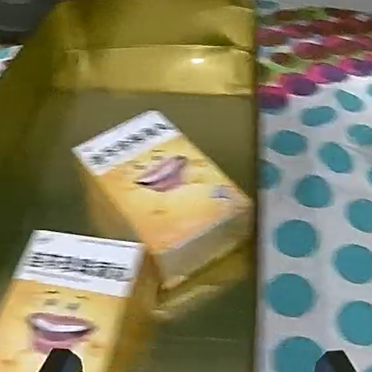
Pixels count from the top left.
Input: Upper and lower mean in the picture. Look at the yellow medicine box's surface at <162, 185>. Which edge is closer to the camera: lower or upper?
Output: Lower.
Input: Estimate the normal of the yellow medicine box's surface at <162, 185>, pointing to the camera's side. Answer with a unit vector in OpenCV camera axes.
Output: (-0.06, -0.68, -0.73)
